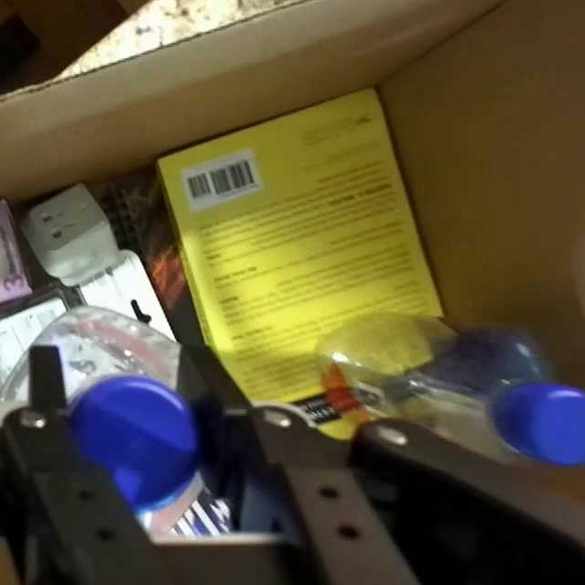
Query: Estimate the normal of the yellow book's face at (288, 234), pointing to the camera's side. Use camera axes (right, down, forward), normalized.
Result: x=0.31, y=0.01, z=-0.95
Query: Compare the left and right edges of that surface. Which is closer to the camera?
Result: left
